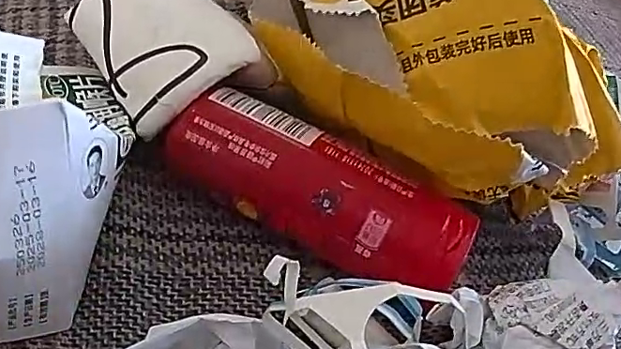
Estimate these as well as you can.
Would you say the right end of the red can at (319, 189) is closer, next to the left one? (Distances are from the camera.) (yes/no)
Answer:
yes
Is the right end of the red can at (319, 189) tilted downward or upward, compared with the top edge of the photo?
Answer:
downward
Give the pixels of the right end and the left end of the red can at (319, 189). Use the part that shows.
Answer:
(462, 269) and (172, 117)
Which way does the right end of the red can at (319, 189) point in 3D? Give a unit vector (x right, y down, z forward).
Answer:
x=0.87, y=0.44, z=-0.21
